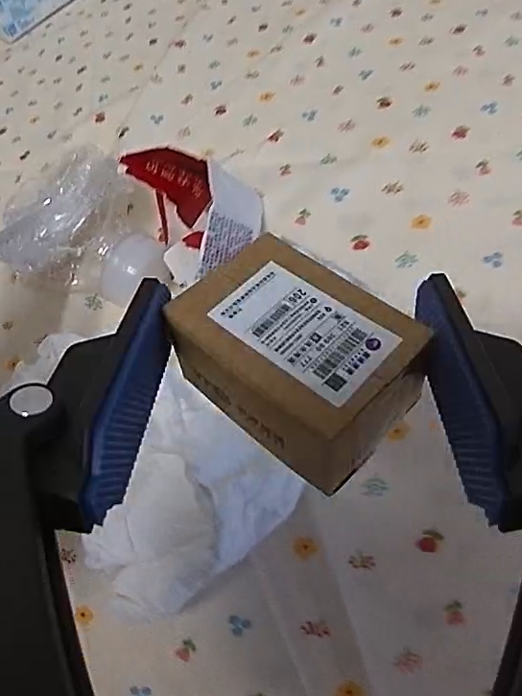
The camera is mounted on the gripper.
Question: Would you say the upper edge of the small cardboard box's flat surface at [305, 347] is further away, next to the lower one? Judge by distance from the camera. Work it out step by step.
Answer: Normal (right, down, forward): x=-0.12, y=-0.55, z=-0.83
Result: Yes

